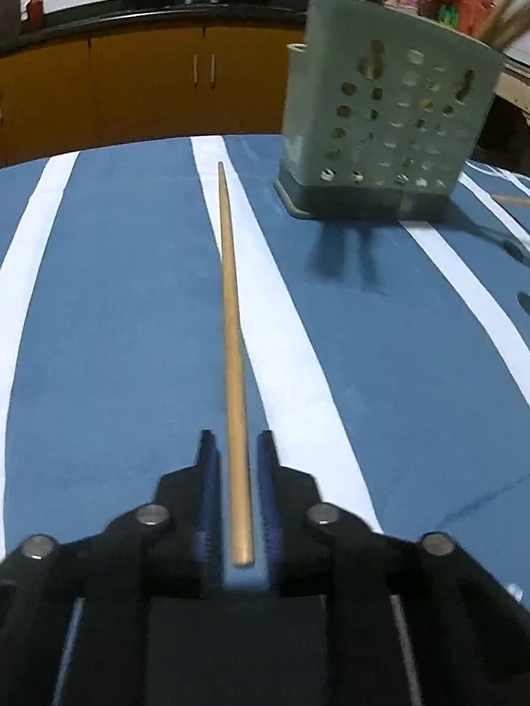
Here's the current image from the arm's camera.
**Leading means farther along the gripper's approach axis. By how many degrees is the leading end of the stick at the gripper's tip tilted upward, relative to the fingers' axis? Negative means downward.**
37

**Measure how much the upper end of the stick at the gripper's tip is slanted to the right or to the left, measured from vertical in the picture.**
Left by 3°

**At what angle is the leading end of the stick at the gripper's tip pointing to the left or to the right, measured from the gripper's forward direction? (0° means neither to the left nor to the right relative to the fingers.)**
Left by 3°

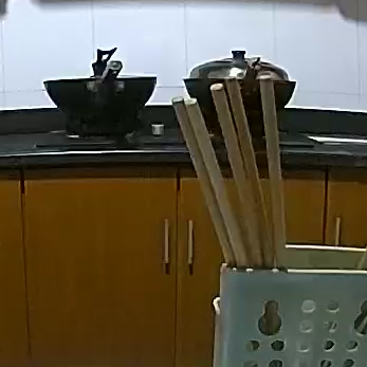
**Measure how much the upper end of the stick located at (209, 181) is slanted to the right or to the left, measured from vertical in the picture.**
Left by 17°

